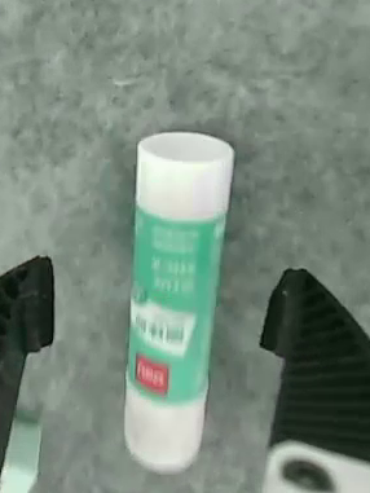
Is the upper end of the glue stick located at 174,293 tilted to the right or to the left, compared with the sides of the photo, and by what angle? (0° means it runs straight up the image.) Right by 5 deg.
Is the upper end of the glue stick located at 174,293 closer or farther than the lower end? Closer.
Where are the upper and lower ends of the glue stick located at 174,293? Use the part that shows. 187,132 and 159,471
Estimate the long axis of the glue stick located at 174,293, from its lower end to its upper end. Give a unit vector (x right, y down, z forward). [0.09, -0.90, -0.44]
